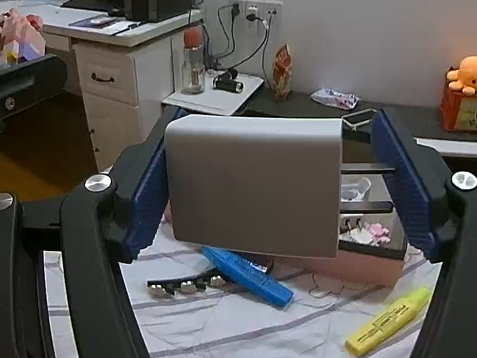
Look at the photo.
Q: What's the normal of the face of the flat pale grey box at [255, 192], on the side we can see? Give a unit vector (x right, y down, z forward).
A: [-0.24, 0.30, -0.92]
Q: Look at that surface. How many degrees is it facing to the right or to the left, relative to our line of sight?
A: left by 12°
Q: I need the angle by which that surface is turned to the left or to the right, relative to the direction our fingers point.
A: left by 8°
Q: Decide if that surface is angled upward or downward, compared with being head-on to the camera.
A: down
